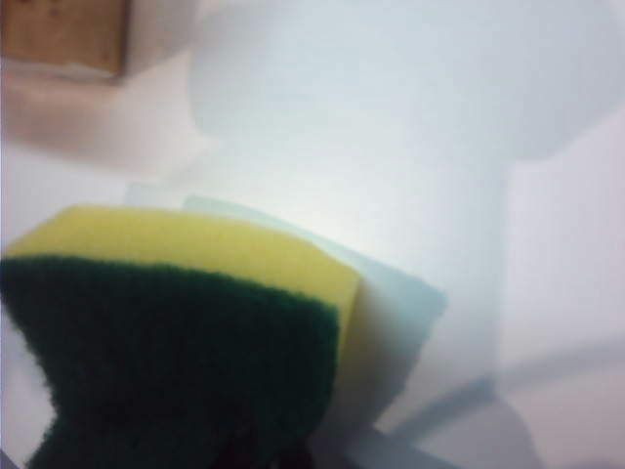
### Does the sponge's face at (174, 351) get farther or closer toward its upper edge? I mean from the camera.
Closer.

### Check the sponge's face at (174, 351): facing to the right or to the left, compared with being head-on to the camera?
Left.

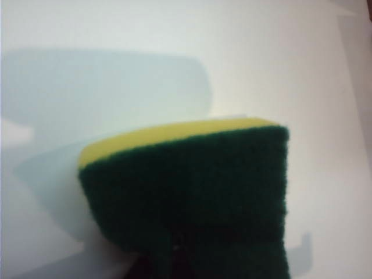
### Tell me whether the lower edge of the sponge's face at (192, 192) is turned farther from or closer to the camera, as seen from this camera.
Farther.

